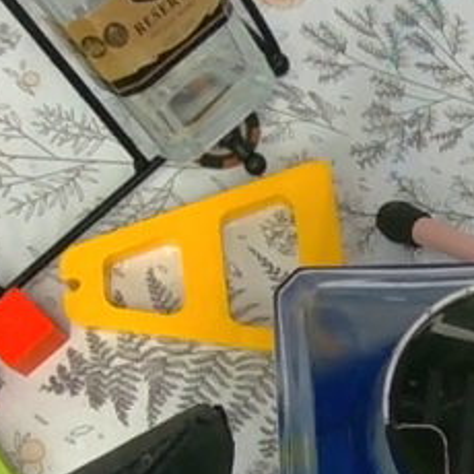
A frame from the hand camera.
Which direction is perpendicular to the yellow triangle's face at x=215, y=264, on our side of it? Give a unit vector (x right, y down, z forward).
(-0.05, -0.30, -0.95)
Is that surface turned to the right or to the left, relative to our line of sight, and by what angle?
left by 4 degrees
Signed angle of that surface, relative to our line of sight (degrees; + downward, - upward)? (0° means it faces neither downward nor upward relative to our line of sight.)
-16
